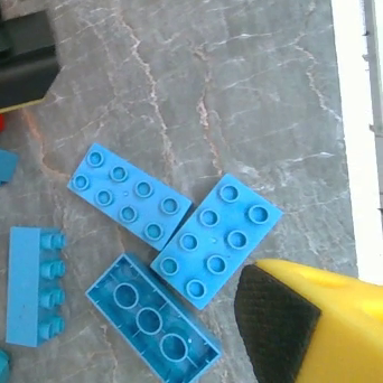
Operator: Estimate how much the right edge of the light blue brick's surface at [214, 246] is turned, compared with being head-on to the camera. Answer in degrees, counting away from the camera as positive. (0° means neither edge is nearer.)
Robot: -3
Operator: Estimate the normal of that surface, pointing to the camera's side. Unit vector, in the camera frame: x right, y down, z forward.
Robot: [-0.09, -0.07, -0.99]
